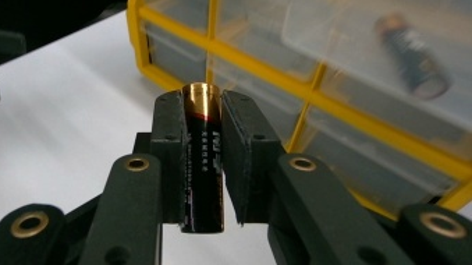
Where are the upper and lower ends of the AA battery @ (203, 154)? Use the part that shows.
(200, 82) and (206, 232)

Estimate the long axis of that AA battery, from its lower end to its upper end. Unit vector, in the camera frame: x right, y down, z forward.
[-0.07, -0.95, 0.30]

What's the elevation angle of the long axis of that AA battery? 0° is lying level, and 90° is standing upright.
23°

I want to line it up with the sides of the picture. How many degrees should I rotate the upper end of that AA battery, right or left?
turn it right by 2°

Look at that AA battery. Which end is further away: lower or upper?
the upper end

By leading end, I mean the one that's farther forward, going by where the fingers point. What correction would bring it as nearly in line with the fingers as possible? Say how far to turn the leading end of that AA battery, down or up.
turn it down by 47°

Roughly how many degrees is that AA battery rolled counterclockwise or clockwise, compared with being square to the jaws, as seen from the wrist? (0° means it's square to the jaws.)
0°

